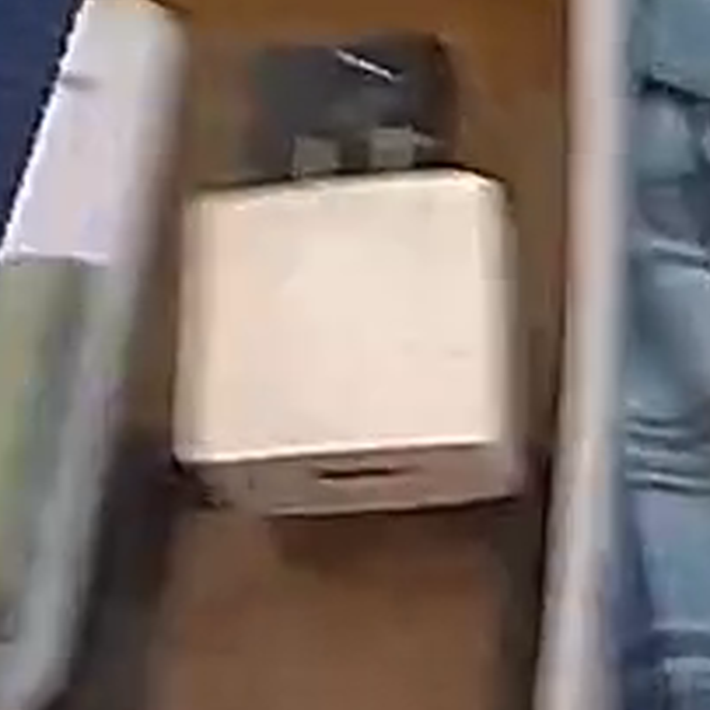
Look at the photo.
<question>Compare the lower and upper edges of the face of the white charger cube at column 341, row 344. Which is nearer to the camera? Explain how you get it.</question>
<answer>Normal (right, down, forward): x=-0.25, y=-0.45, z=-0.86
Result: the lower edge</answer>
